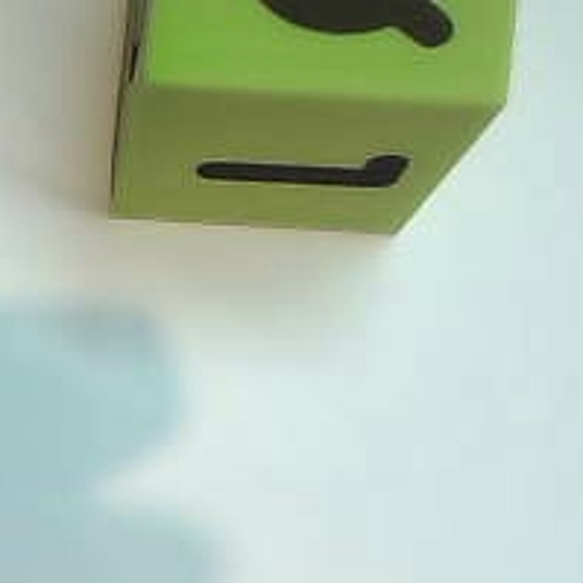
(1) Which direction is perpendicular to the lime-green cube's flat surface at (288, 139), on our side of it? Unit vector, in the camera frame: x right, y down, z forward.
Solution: x=-0.06, y=0.95, z=-0.32
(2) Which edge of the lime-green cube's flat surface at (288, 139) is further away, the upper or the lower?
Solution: The lower edge
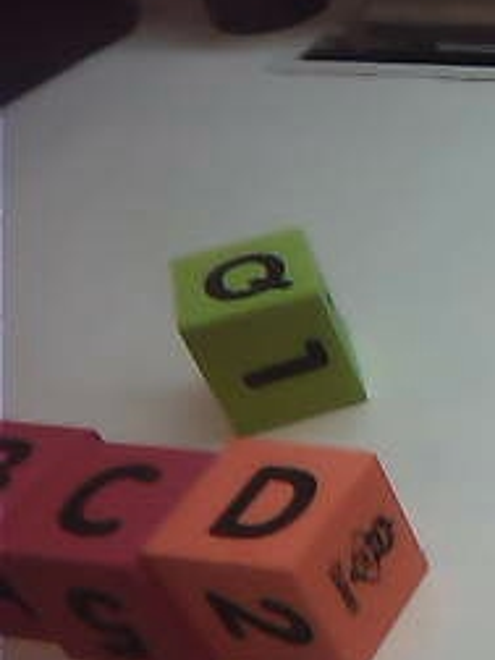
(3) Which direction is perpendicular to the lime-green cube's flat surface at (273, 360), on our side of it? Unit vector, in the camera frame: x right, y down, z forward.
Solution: x=0.06, y=0.48, z=-0.88
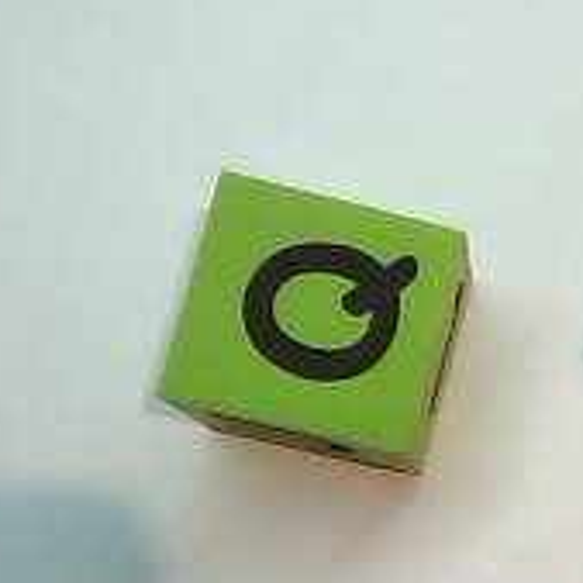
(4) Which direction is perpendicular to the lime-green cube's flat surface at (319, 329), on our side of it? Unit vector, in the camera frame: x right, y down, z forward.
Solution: x=-0.13, y=-0.19, z=-0.97
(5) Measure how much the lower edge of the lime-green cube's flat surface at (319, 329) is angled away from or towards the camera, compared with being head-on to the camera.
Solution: 10° towards the camera
